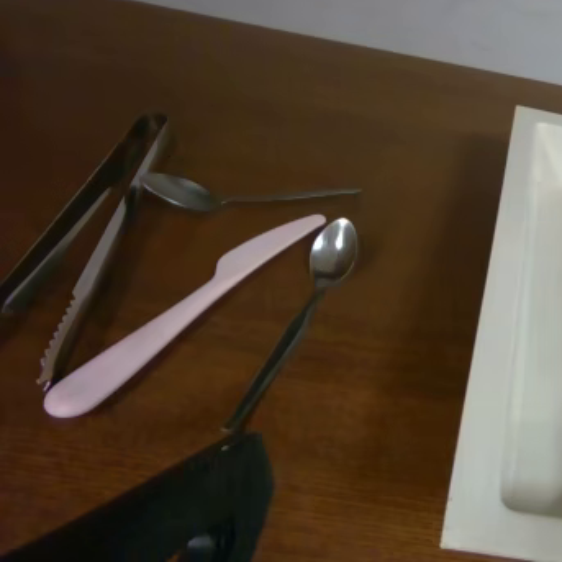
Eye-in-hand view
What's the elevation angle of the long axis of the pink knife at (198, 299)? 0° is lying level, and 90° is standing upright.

2°

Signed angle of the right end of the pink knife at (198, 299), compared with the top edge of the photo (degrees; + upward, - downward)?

39

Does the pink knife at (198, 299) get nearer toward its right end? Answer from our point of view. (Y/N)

N

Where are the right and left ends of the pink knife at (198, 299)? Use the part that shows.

(313, 206) and (52, 416)

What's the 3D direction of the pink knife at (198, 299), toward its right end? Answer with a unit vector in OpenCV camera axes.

(0.59, -0.59, 0.56)

